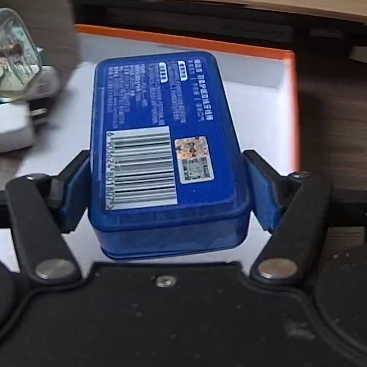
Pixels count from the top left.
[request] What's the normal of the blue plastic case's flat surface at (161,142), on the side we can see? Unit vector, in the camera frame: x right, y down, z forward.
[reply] (-0.02, -0.50, -0.86)
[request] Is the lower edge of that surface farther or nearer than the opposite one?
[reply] nearer
